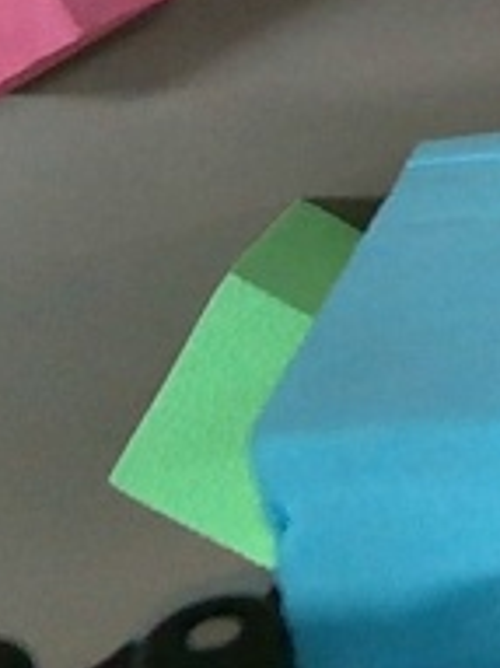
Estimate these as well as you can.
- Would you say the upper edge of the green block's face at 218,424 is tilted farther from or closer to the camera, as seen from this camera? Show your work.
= Normal (right, down, forward): [-0.34, 0.38, -0.86]
Result: Closer.
